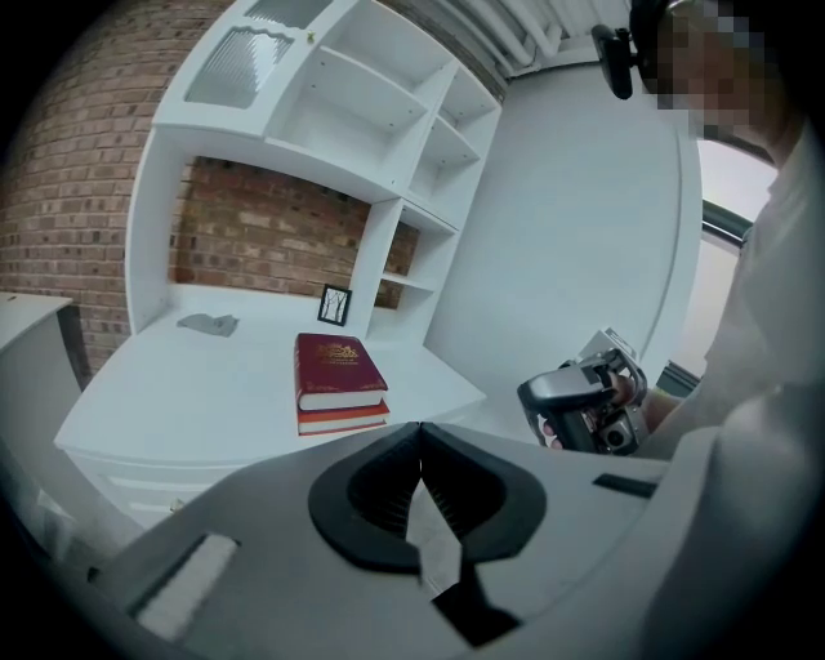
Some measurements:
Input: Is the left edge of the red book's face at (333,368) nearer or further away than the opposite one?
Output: Nearer.
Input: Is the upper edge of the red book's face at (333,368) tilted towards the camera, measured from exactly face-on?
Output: No.
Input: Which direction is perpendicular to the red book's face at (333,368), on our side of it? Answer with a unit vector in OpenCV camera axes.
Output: [0.29, -0.91, -0.31]
